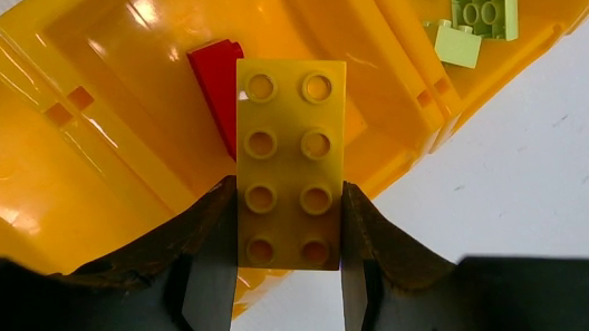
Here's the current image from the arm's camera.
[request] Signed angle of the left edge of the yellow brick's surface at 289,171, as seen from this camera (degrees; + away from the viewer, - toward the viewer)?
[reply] 2
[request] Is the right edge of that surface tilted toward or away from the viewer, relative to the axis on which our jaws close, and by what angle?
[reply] Away by 1 degree.
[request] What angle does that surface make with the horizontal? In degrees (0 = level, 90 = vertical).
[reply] 21 degrees.
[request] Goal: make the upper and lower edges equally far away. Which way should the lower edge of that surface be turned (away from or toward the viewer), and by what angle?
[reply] Turn it toward the viewer by 9 degrees.
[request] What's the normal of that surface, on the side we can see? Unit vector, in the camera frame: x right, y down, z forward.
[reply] [-0.02, 0.15, -0.99]
